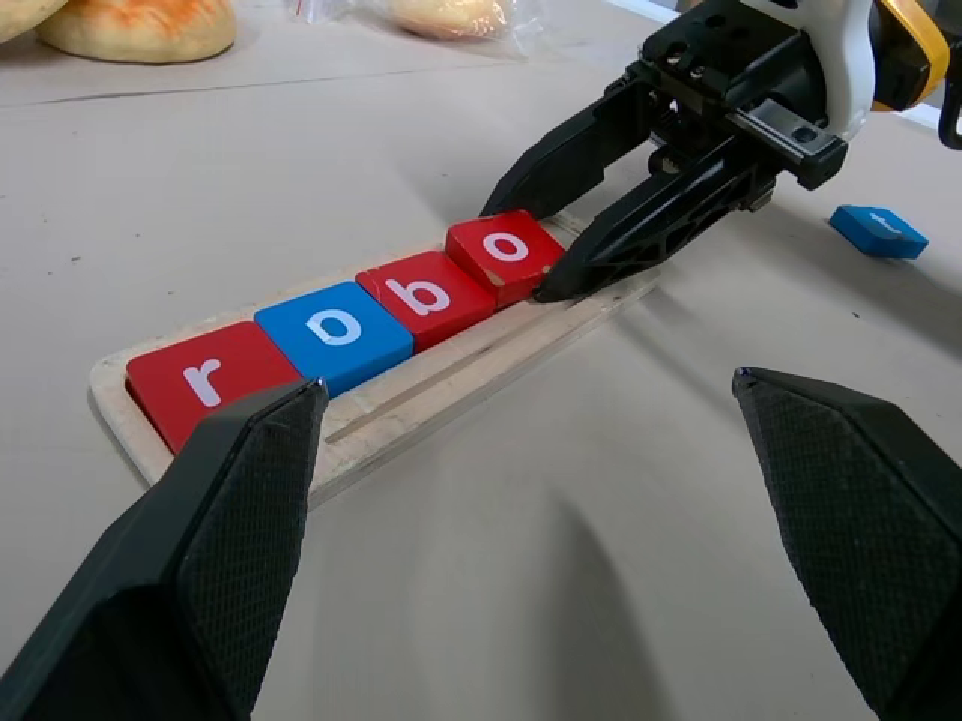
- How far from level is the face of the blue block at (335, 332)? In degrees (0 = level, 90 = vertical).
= 3 deg
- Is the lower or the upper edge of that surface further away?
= The upper edge
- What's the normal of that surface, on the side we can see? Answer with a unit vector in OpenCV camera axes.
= [0.21, -0.72, -0.66]
